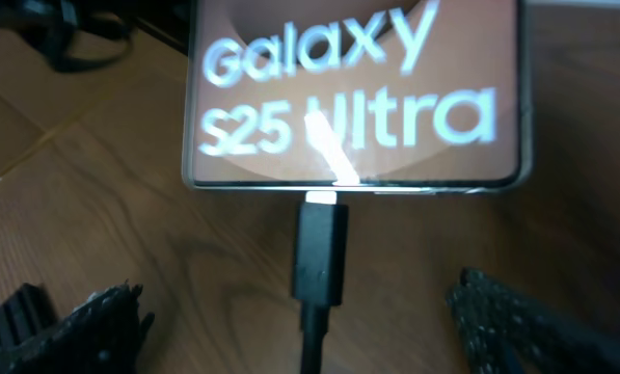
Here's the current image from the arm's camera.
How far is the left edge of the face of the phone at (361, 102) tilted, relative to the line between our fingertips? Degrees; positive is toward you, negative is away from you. -26
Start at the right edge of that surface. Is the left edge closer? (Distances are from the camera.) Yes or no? no
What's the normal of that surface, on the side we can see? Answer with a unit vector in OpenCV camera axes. [-0.37, -0.07, -0.93]
